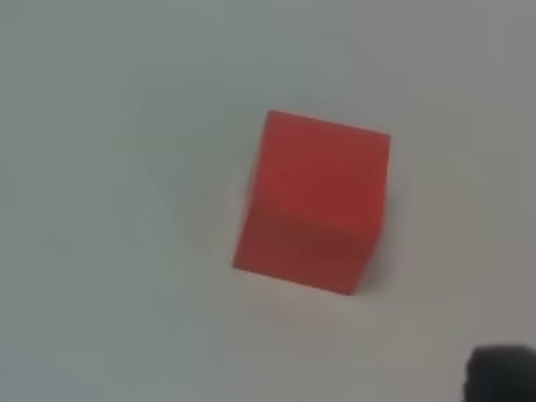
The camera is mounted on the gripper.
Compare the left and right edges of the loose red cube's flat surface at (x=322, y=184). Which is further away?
Right.
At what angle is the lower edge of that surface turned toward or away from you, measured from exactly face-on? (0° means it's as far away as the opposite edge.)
34 deg toward.
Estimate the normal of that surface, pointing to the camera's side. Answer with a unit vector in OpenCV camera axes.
[0.20, -0.54, -0.82]
